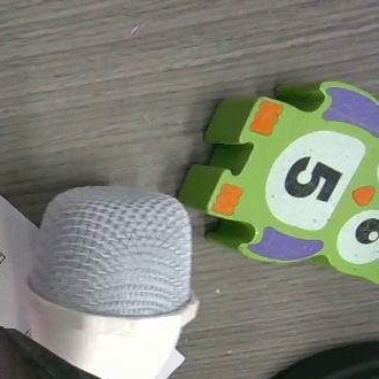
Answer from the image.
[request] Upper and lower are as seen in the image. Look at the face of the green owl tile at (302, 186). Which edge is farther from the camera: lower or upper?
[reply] Lower.
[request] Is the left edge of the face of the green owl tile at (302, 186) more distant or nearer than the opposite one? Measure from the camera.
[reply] Nearer.
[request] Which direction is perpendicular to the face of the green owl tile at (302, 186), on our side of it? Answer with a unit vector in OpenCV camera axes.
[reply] (0.48, 0.13, -0.87)
